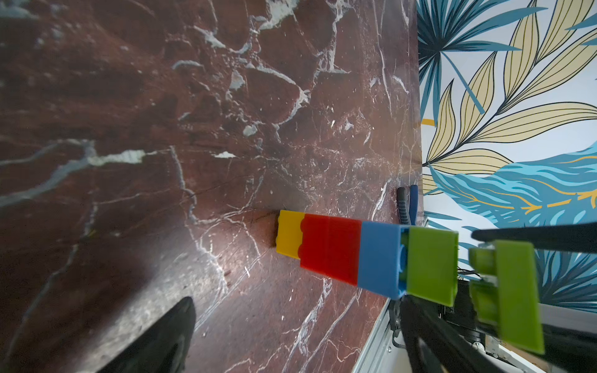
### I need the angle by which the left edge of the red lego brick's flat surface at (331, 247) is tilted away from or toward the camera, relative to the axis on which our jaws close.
43° away

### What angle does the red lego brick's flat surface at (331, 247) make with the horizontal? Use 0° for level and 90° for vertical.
86°

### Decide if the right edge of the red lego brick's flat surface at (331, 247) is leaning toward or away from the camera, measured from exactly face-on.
Toward

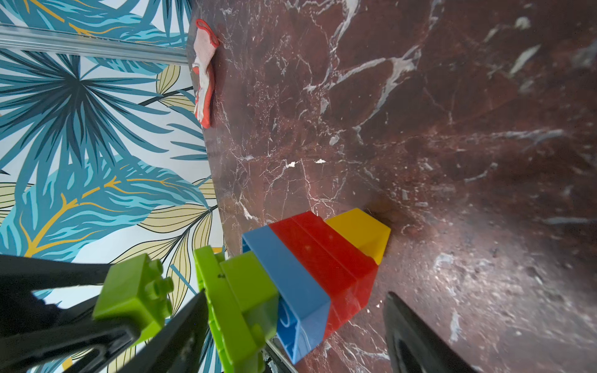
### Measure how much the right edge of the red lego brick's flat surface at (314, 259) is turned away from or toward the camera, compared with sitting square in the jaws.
5° away

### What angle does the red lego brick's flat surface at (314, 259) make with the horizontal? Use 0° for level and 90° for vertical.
90°

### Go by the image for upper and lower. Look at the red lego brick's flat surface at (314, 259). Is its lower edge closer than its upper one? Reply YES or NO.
YES

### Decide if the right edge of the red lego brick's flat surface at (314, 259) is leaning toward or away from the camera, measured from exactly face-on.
Away

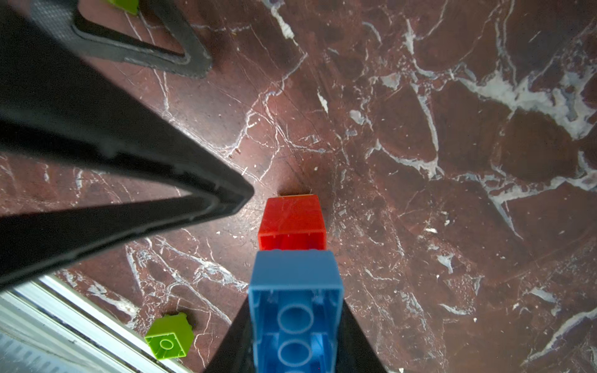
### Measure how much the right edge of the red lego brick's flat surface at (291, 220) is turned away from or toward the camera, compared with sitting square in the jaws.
3° toward

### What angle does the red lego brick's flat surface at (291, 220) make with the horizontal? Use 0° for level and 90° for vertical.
90°

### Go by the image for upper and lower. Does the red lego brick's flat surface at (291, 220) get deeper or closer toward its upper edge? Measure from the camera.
Deeper

